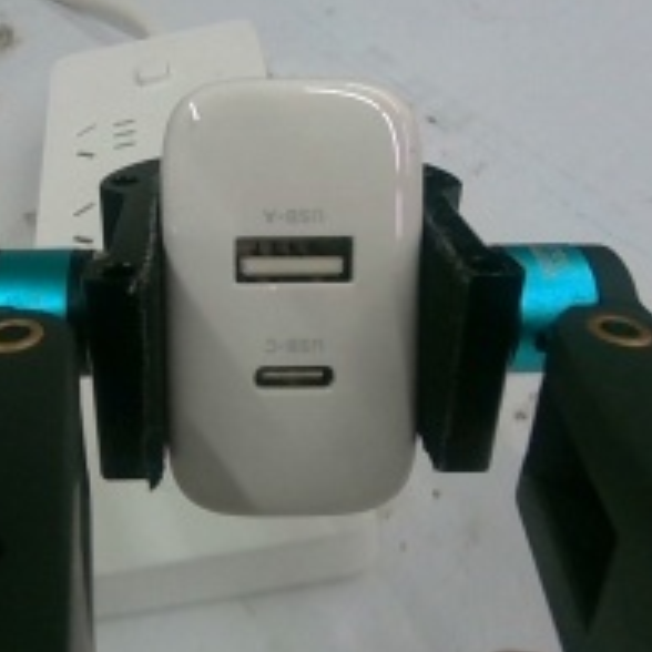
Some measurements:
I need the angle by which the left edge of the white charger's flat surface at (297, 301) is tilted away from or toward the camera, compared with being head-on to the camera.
toward the camera by 3 degrees

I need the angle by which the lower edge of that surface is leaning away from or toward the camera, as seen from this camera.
away from the camera by 10 degrees

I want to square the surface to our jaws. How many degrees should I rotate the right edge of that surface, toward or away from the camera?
turn it away from the camera by 4 degrees

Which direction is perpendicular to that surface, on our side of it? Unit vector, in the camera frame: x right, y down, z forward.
x=0.08, y=0.21, z=-0.97

